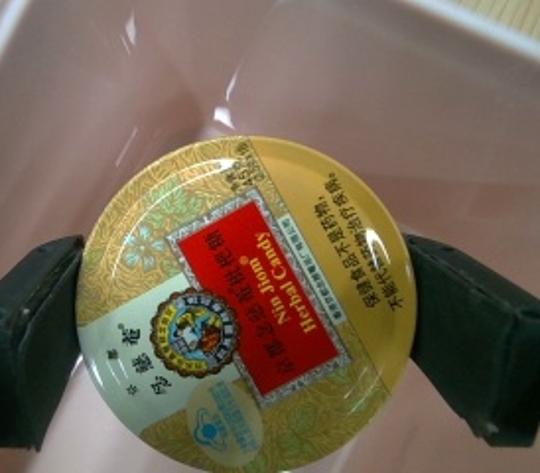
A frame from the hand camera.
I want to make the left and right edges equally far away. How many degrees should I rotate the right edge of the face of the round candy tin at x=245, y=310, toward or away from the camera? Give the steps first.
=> Normal (right, down, forward): [0.13, -0.01, -0.99]
Result: turn it toward the camera by 4°
